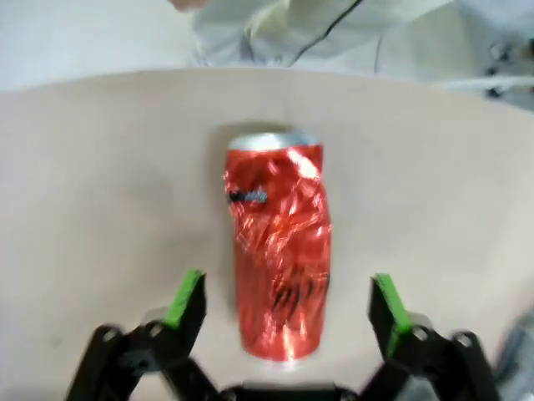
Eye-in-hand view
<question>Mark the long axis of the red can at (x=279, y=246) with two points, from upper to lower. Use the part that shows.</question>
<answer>(x=269, y=133) and (x=288, y=360)</answer>
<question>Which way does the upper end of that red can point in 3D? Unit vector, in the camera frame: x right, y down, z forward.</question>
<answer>[-0.09, -0.98, -0.16]</answer>
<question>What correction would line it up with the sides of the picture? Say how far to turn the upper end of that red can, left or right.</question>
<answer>turn it right by 5°</answer>
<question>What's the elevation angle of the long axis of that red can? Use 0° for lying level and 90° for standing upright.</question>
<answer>3°</answer>
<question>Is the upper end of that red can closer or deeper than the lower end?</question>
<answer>closer</answer>
